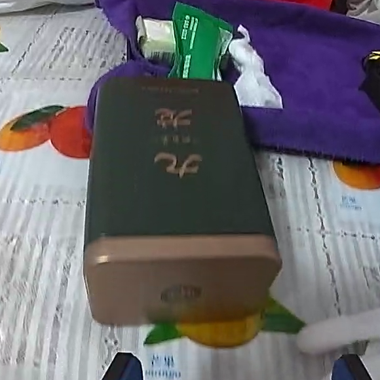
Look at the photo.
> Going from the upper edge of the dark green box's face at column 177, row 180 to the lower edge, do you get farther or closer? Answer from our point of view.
closer
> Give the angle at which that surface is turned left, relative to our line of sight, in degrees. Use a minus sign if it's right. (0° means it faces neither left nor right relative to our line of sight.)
-8
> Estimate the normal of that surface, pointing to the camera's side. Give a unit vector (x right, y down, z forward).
(0.13, -0.65, -0.75)
